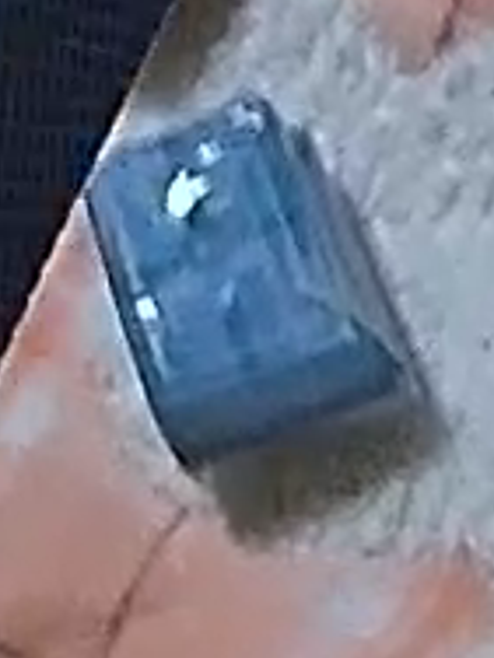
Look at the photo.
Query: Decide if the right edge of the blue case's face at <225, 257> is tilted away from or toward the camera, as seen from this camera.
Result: Toward the camera.
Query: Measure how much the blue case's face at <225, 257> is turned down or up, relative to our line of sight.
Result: Up by 29°.
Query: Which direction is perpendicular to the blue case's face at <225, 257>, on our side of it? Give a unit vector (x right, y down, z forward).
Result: x=-0.34, y=-0.42, z=-0.84
